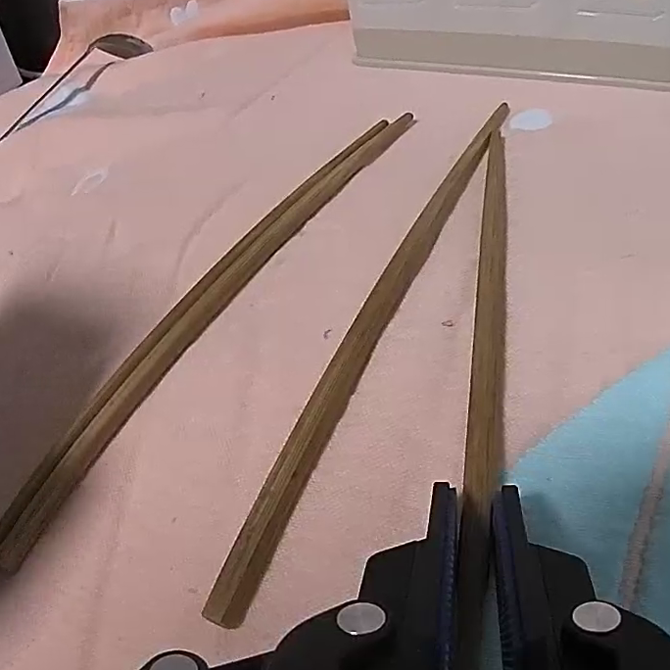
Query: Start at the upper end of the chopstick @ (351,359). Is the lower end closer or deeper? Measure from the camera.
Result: Closer
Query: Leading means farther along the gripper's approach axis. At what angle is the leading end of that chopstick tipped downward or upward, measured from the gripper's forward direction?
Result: 35 degrees upward
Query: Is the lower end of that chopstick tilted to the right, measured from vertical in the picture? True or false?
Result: False
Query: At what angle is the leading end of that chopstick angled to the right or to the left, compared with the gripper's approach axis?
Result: 21 degrees to the right
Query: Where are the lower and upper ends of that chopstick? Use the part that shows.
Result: (215,623) and (503,102)
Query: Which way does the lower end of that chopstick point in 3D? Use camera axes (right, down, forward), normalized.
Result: (-0.43, 0.71, -0.56)
